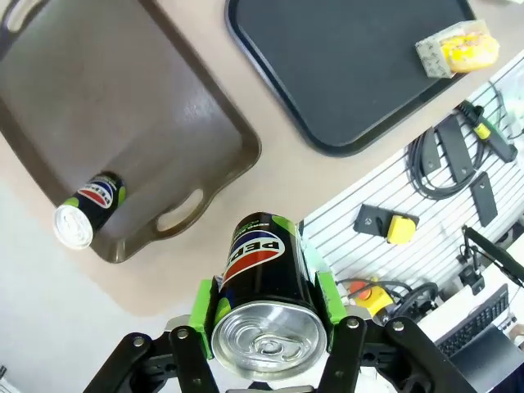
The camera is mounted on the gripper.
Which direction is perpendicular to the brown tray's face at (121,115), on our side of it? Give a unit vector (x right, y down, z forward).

[0.08, 0.37, -0.93]

